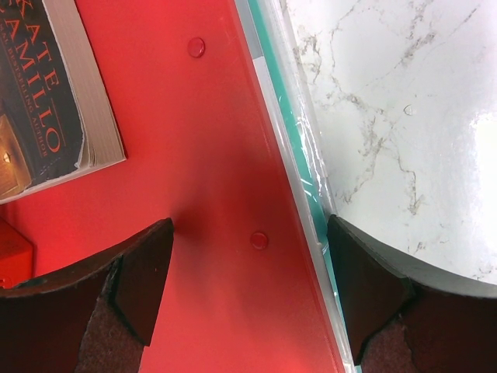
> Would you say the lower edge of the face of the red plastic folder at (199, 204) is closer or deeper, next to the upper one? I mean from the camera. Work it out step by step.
Normal (right, down, forward): [-0.33, 0.19, -0.93]
Result: Deeper.
